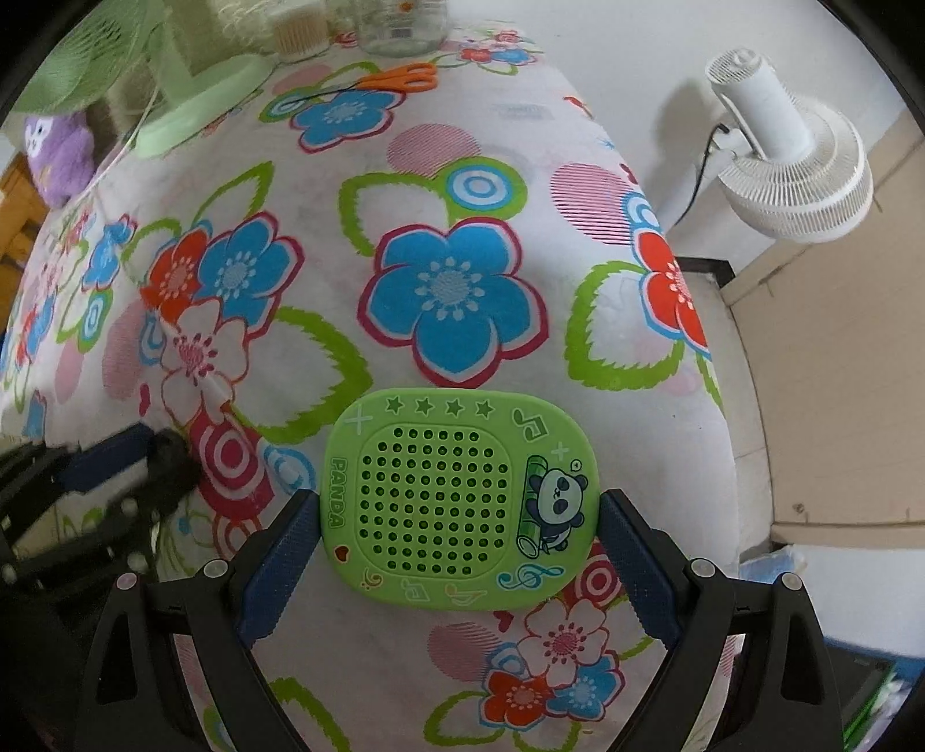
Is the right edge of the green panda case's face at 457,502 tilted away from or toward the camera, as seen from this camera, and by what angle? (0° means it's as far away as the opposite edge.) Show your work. Normal (right, down, forward): (0.00, -0.24, -0.97)
Result: Toward the camera by 1°
